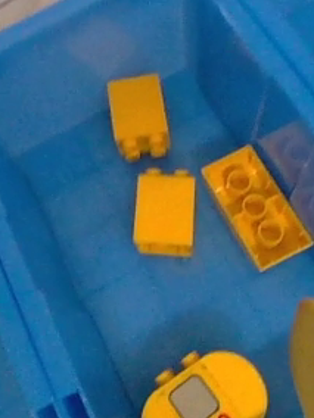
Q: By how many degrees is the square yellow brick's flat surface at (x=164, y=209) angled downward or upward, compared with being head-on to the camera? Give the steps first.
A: Normal (right, down, forward): x=-0.07, y=-0.23, z=-0.97
Result: Upward by 13 degrees
